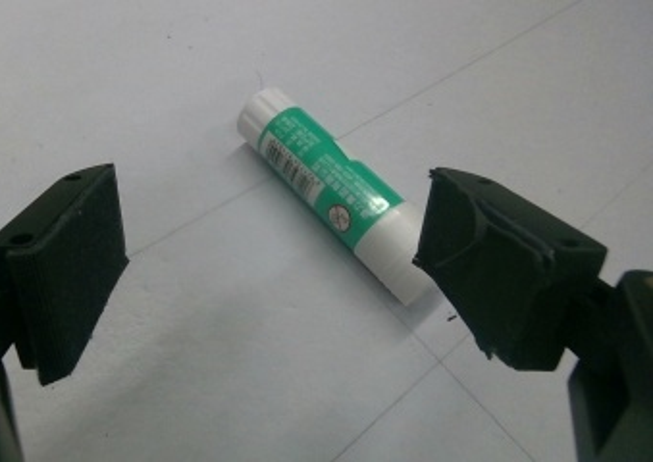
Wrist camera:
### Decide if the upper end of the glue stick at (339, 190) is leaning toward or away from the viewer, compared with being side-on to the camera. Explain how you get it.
Ends: upper (251, 98); lower (431, 287)
Axis, lower to upper (right, down, forward): [-0.64, -0.73, 0.25]
Result: Away

